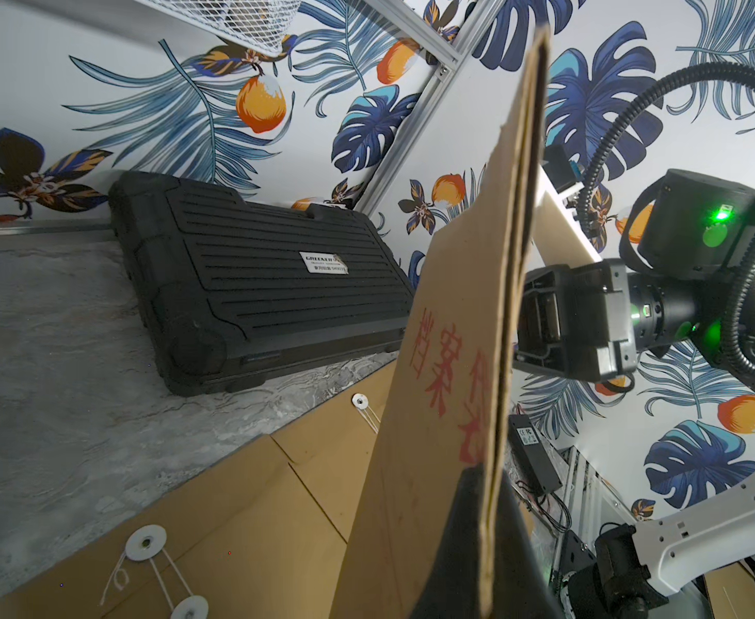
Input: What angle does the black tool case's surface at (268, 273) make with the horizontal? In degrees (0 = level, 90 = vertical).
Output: 1°.
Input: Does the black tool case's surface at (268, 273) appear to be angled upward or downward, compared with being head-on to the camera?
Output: Up.
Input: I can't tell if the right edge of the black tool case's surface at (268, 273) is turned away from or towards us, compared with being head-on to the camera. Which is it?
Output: Away.
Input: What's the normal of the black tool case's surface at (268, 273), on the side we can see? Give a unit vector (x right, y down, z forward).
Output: x=0.49, y=-0.63, z=-0.60
